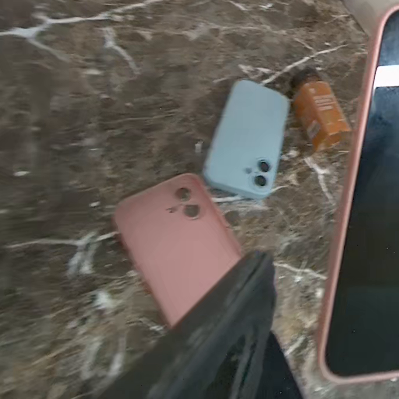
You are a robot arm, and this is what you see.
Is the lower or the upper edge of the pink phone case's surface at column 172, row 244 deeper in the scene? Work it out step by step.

Normal (right, down, forward): x=0.28, y=-0.45, z=-0.85
Result: the upper edge

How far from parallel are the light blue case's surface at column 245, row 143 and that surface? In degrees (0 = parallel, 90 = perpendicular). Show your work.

Normal (right, down, forward): x=0.28, y=-0.46, z=-0.84
Other normal: x=0.28, y=-0.45, z=-0.85
Result: 1 degree

